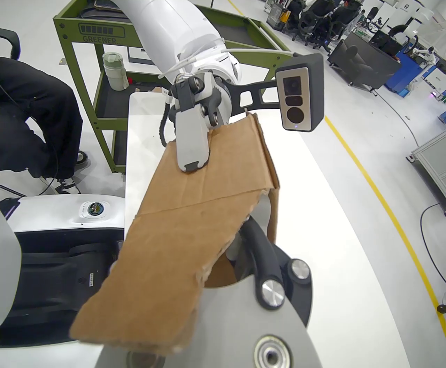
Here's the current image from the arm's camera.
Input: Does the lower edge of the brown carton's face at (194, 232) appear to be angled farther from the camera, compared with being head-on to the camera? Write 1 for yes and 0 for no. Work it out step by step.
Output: Normal (right, down, forward): (-0.35, -0.68, -0.65)
Result: 0
